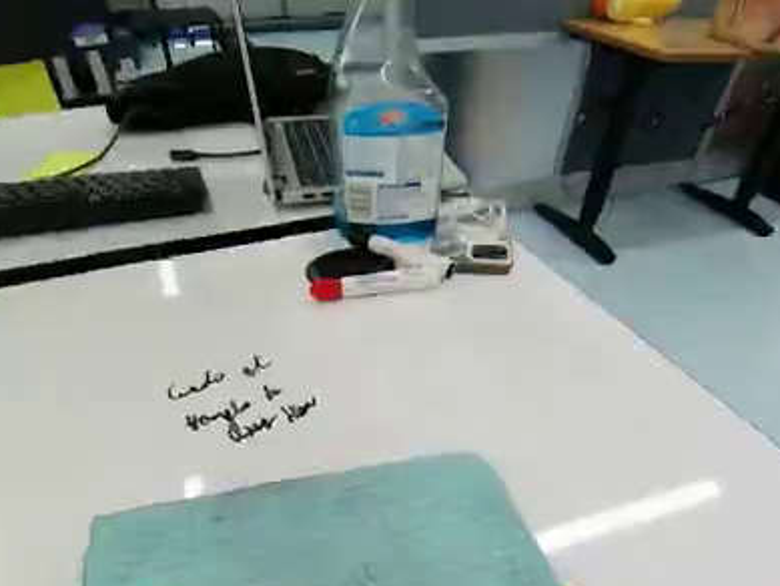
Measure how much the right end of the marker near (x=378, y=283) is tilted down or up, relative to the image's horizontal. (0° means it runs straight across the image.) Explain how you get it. Ends: right (x=448, y=274); left (x=309, y=292)
Result: 7 degrees up.
